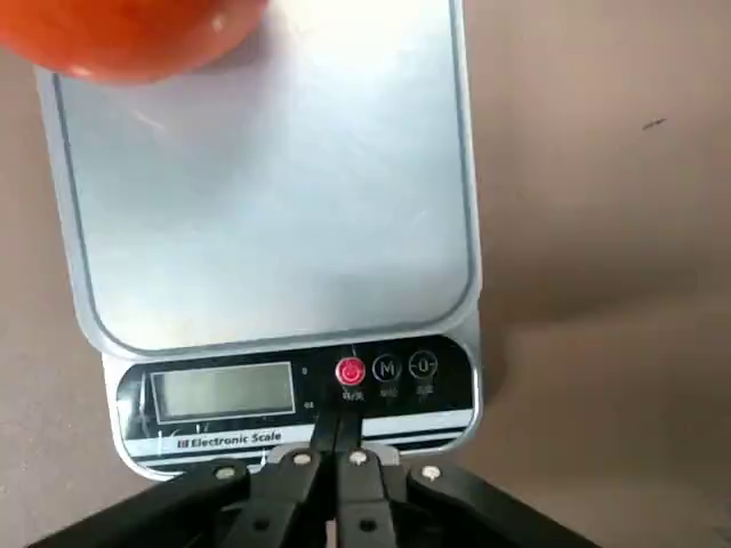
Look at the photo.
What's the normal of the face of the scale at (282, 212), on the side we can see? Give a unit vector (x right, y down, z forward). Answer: [0.06, 0.08, -0.99]
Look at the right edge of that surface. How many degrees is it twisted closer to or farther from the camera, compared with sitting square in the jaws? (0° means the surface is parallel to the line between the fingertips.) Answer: 4 degrees farther.
